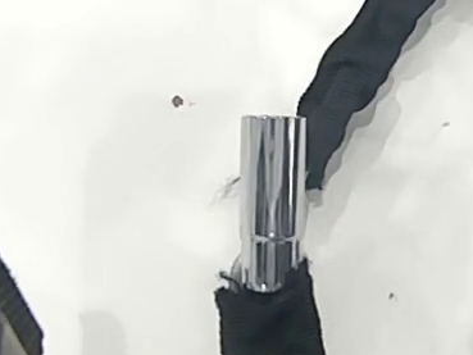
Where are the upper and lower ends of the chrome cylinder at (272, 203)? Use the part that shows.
(274, 116) and (269, 292)
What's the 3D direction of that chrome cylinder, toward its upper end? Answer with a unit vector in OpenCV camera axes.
(0.03, -1.00, -0.02)
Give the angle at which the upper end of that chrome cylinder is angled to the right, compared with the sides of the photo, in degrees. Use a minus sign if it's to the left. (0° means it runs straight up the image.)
2
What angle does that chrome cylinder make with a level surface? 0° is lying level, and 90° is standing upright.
27 deg.
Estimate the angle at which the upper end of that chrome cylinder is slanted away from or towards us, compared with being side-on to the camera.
4 deg towards.
